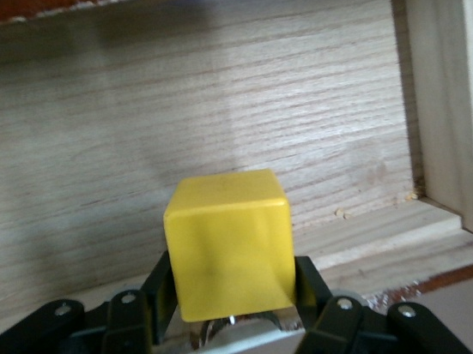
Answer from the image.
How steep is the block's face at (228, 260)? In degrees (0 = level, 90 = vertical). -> 3 degrees
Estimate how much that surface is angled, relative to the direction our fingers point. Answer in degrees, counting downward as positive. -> 3
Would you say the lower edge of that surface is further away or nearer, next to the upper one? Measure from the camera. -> Further away
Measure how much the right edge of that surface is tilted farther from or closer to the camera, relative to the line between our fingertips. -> 5 degrees farther from the camera
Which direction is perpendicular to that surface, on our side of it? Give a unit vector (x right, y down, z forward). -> x=0.03, y=0.24, z=-0.97
